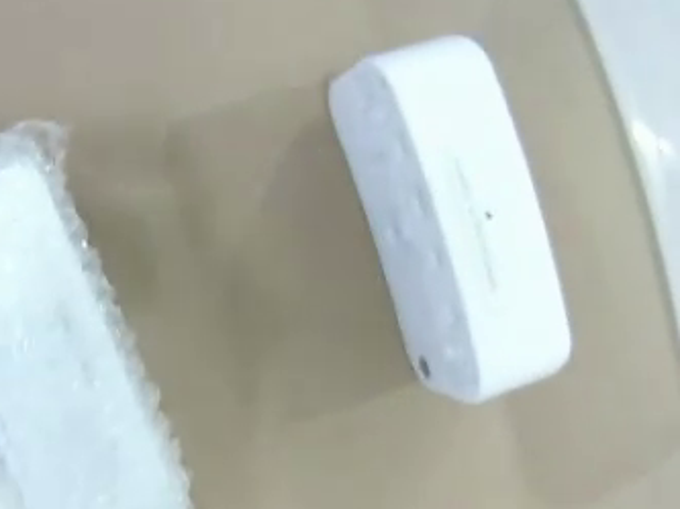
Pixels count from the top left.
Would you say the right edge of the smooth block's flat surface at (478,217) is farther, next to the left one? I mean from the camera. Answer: Yes
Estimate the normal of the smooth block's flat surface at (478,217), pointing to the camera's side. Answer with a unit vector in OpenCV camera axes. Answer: x=0.36, y=-0.04, z=-0.93
